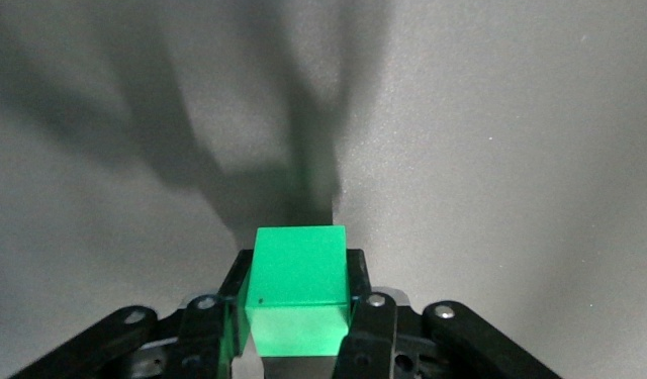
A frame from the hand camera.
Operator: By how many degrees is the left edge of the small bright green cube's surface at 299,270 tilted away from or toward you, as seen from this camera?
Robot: away by 6 deg
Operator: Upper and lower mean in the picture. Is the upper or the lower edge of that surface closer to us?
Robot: lower
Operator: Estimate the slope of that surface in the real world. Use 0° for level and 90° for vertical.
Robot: 87 deg
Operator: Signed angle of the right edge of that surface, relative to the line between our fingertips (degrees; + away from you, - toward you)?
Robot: -1
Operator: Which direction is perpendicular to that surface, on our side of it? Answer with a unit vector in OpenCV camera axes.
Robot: x=-0.04, y=-0.77, z=-0.64
